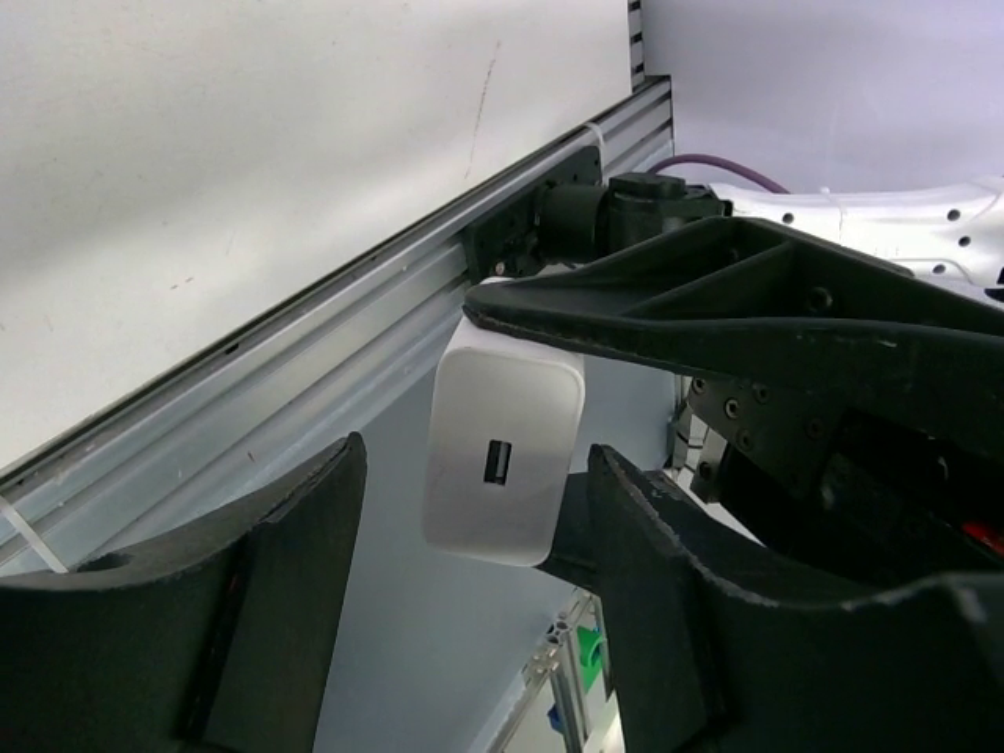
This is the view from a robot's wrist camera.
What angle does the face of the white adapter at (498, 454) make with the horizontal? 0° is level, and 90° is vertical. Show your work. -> Normal (right, down, forward): [-0.10, 0.38, -0.92]
Up: [0.81, 0.20, -0.55]
Result: 60°.
